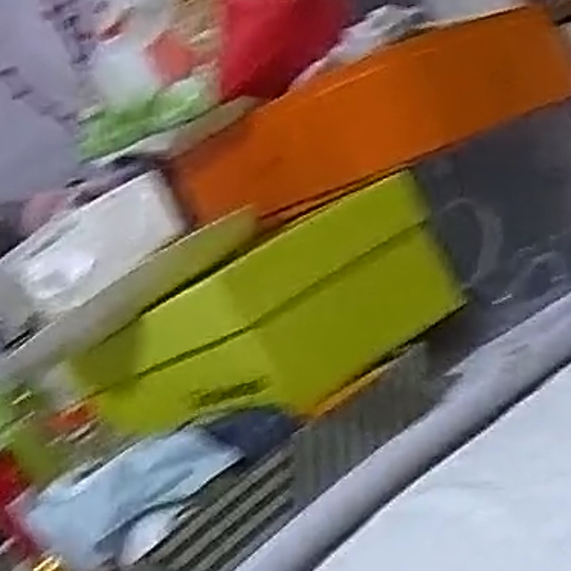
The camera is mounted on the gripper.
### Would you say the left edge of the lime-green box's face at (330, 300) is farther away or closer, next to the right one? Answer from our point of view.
Closer

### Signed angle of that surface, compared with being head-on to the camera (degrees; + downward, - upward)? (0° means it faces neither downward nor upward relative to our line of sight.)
-12

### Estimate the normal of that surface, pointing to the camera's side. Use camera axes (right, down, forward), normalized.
(0.51, -0.19, -0.84)

